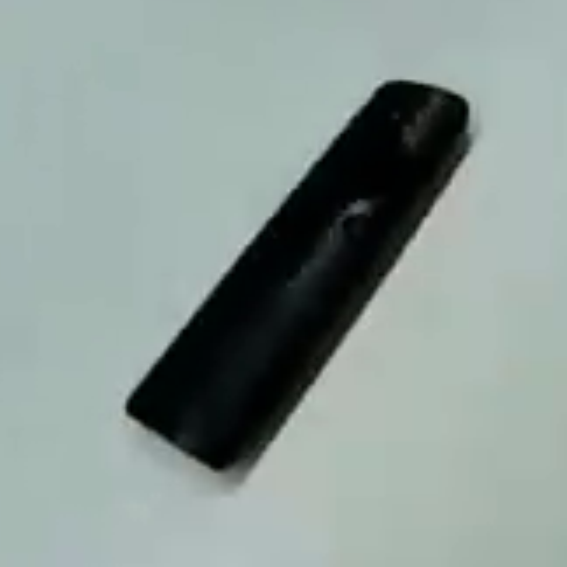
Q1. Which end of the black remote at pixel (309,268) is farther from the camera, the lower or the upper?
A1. upper

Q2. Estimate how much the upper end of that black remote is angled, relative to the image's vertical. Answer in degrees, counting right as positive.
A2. 37

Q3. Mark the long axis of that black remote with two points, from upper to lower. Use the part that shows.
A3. (445,87) and (174,448)

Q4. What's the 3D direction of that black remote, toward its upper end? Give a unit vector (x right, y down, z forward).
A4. [0.57, -0.75, 0.33]

